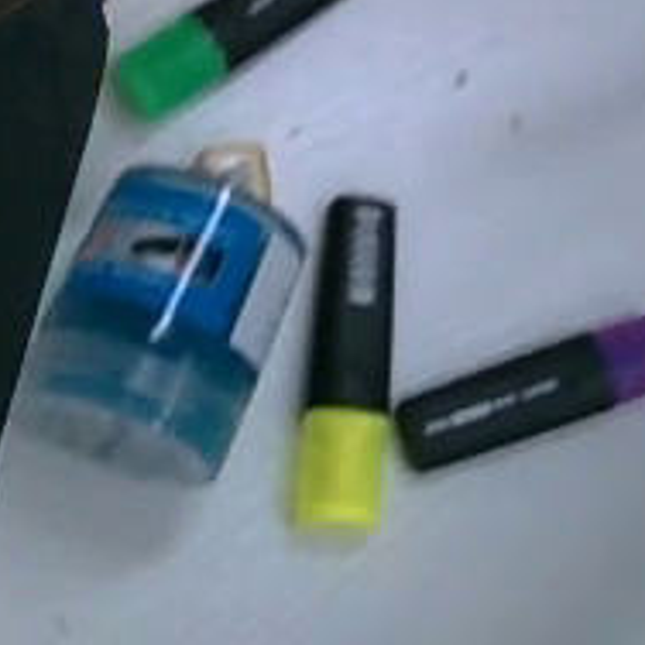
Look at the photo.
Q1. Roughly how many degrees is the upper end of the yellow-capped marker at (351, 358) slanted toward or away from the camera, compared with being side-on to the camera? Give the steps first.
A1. Ends: upper (361, 198); lower (340, 532)
Axis, lower to upper (right, down, forward): x=0.05, y=-0.96, z=0.29
Result: 16° away

